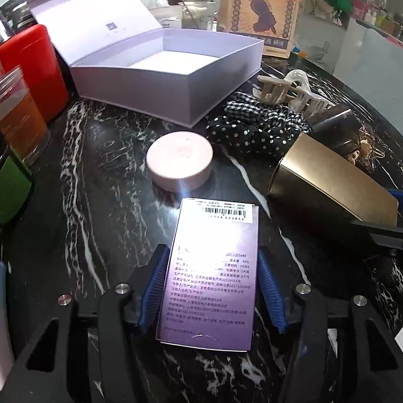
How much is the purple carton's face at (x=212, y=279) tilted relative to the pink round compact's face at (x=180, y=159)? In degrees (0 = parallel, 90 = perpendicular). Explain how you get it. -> Normal (right, down, forward): [-0.01, -0.51, -0.86]
Other normal: [0.00, -0.50, -0.87]
Result: 1°
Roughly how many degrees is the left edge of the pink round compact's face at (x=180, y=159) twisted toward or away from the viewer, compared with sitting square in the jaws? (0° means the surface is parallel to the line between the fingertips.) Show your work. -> Normal (right, down, forward): [0.00, -0.50, -0.87]
Line between the fingertips: [1.00, 0.01, -0.03]
Result: toward by 1°
